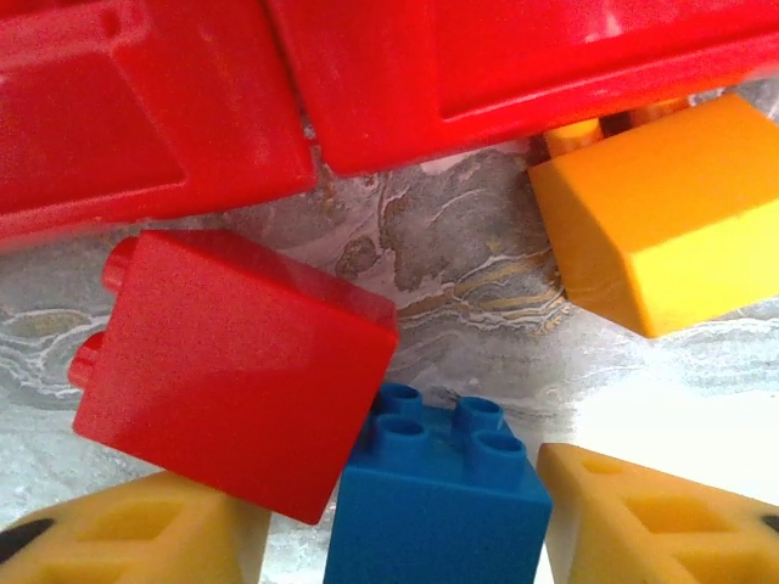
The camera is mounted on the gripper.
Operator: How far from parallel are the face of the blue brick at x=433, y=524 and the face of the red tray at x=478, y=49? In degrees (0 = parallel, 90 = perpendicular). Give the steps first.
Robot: Normal (right, down, forward): x=-0.02, y=0.12, z=-0.99
Other normal: x=0.21, y=0.74, z=-0.64
Result: 44 deg.
